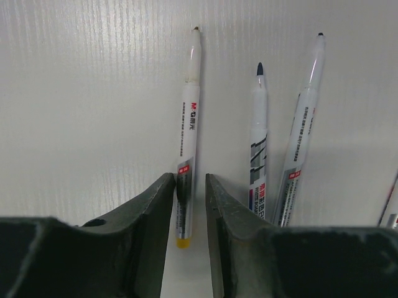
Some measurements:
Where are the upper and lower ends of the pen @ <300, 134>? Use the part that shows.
<323, 33> and <279, 225>
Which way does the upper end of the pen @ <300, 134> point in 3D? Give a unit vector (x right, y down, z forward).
(0.16, -0.98, -0.14)
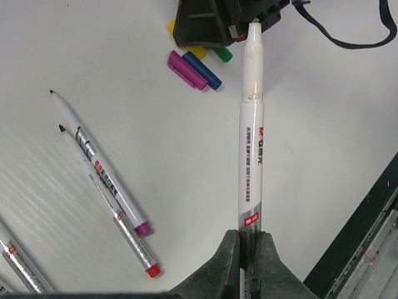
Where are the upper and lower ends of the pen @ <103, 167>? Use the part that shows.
<51, 89> and <147, 234>
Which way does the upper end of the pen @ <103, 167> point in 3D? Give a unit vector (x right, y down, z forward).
(-0.53, -0.81, 0.25)
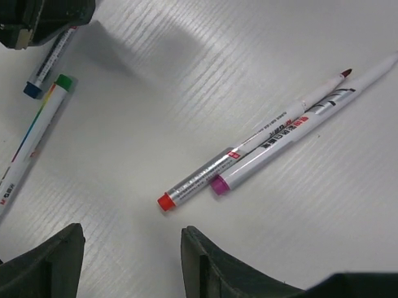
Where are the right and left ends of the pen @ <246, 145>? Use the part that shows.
<351, 70> and <160, 206>
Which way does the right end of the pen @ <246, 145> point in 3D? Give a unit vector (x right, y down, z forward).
(0.80, -0.58, 0.14)
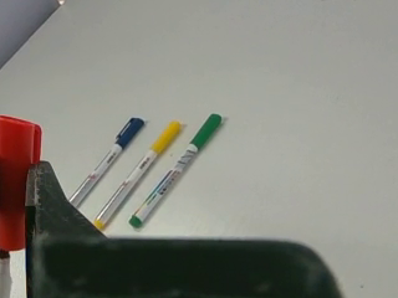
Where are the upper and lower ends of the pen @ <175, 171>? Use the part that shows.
<219, 115> and <132, 226>
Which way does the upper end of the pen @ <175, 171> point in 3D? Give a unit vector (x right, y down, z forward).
(0.54, -0.72, 0.43)
